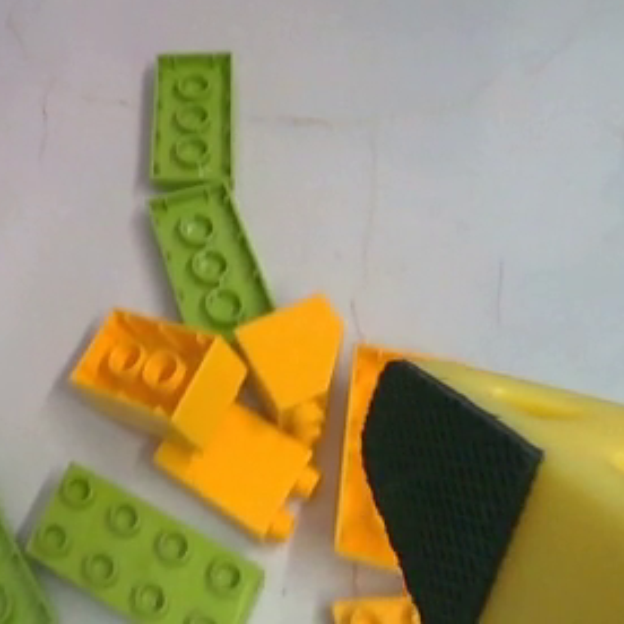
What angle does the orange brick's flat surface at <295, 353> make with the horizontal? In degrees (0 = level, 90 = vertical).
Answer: 1 degree
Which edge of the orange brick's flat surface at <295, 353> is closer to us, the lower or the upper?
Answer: lower
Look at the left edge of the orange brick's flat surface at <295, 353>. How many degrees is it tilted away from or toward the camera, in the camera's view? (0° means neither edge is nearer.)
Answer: toward by 3 degrees
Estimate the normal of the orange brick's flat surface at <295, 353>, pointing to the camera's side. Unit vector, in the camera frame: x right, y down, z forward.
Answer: x=0.07, y=-0.39, z=-0.92
